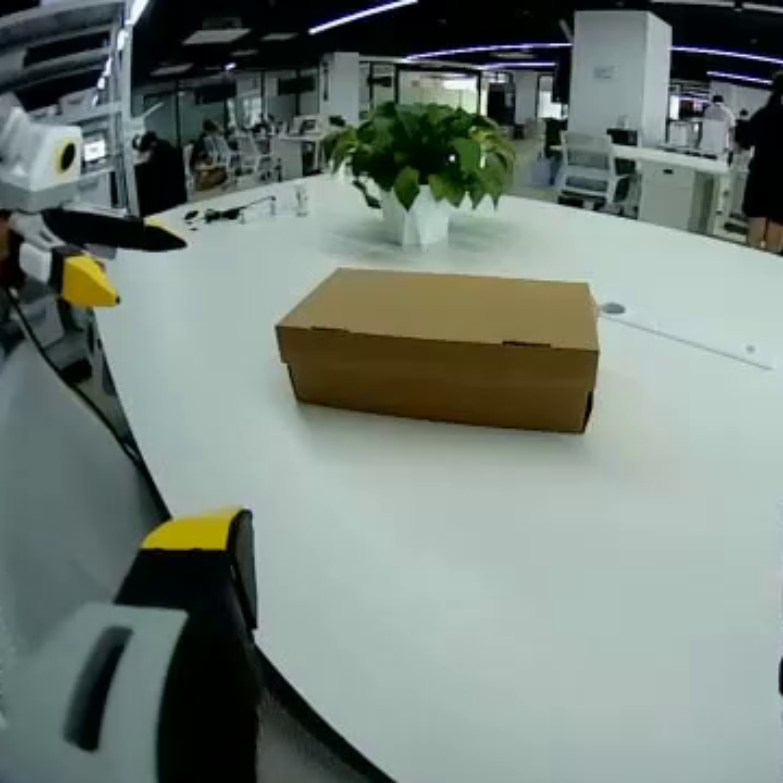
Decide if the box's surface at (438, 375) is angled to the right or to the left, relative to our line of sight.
left
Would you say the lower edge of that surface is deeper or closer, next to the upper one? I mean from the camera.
deeper
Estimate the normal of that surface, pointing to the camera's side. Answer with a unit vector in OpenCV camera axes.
[-0.30, 0.59, -0.75]
